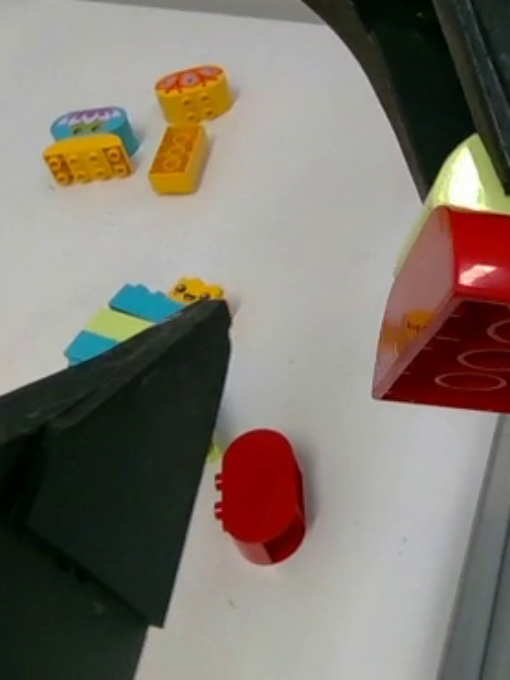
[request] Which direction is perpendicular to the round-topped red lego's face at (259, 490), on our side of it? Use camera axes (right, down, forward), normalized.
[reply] [-0.22, -0.58, -0.78]
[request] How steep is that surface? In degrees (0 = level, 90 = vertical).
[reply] 1 deg
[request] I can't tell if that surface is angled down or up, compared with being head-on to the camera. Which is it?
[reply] up
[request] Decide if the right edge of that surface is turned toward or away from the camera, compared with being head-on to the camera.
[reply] toward the camera
